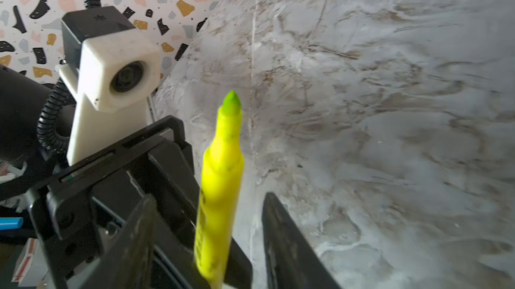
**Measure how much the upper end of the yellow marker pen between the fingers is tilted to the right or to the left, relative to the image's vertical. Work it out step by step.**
Ends: upper <232, 91>; lower <207, 287>
Result: 7° to the right

